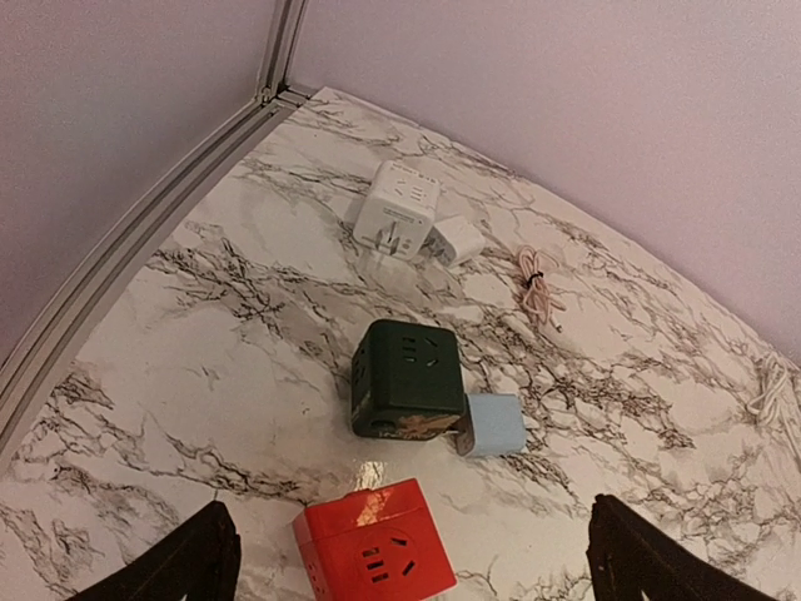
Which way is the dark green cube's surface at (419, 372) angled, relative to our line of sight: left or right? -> Right.
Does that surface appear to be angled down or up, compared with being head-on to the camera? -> Up.
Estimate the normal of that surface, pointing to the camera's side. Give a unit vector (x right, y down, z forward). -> [0.34, -0.53, -0.77]
